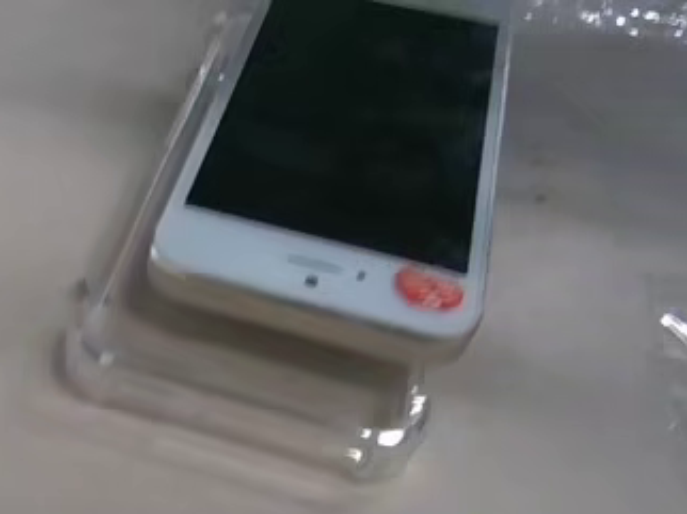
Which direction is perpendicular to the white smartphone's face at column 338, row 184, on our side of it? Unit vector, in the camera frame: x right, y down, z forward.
[0.24, -0.75, -0.62]

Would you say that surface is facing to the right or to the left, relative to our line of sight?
Right.

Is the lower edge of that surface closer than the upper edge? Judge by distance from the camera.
Yes.

